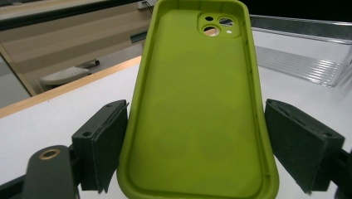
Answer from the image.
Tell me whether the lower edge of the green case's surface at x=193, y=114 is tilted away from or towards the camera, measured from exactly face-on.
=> Towards.
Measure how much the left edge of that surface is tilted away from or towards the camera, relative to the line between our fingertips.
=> 0 degrees.
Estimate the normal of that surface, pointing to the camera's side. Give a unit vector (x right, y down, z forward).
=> x=0.01, y=-0.49, z=-0.87
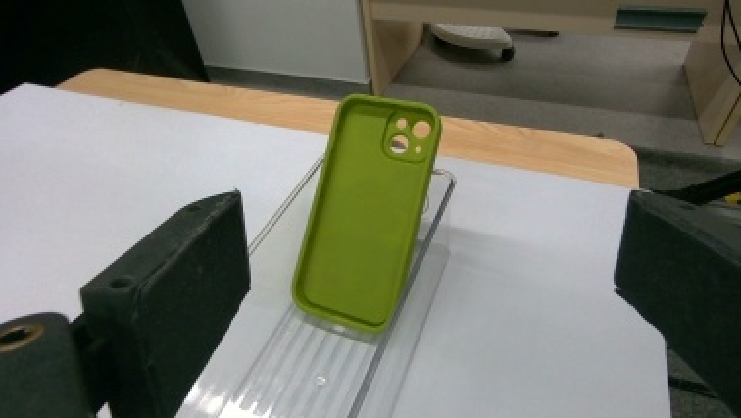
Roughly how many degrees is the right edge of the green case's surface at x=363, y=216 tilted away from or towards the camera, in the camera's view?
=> Towards by 18 degrees.
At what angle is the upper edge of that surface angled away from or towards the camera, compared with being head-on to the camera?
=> Away by 6 degrees.
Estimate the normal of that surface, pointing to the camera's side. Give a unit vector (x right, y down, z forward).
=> x=-0.29, y=-0.12, z=-0.95
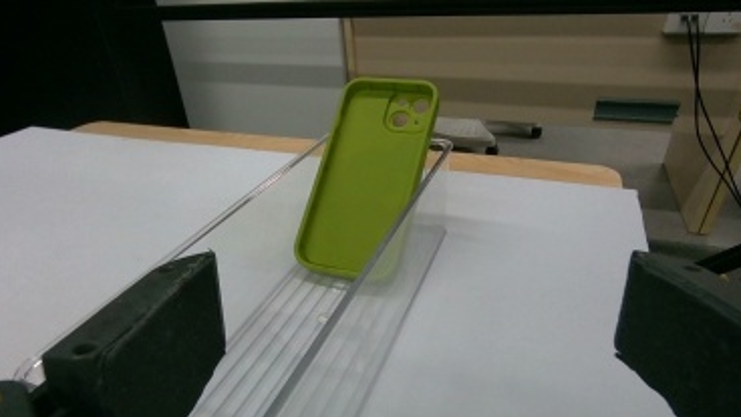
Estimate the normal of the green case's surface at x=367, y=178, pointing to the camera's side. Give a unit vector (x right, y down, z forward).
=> x=-0.26, y=-0.37, z=-0.89
